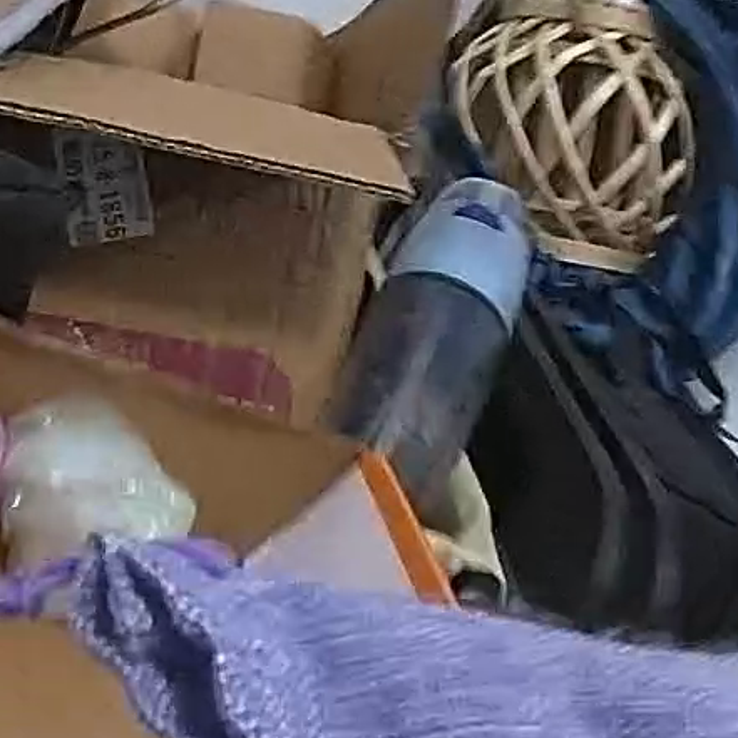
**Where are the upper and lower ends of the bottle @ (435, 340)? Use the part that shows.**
(485, 177) and (384, 503)

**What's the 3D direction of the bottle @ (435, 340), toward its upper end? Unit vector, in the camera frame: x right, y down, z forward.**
x=0.29, y=-0.85, z=0.44

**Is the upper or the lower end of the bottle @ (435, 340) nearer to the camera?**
The lower end.

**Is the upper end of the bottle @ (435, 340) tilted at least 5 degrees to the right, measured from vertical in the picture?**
Yes.

